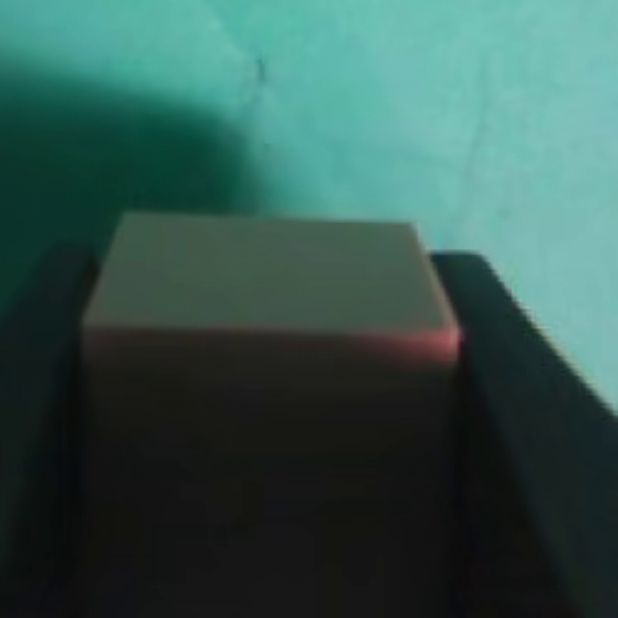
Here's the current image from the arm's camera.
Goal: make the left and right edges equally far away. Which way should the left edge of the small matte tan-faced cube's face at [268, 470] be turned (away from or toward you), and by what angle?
Turn it 5° away from me.
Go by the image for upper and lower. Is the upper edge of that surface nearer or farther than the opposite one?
Nearer.
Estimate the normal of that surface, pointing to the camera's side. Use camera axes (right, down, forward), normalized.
(0.10, 0.40, -0.91)
